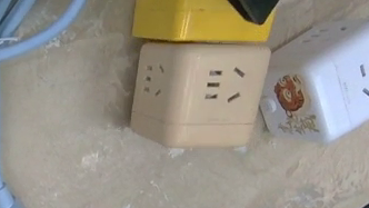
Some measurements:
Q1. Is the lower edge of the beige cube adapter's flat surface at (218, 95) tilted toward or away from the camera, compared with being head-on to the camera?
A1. Away

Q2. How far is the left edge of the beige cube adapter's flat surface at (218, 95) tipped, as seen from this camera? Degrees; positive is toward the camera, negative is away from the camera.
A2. 32

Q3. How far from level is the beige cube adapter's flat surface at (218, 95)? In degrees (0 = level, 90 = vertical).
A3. 5°

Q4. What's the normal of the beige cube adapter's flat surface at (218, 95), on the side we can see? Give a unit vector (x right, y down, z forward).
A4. (0.47, 0.17, -0.87)

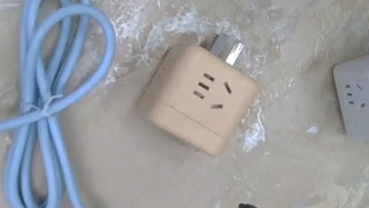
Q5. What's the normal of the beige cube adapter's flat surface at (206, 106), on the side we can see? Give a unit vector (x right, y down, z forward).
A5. (0.15, 0.18, -0.97)

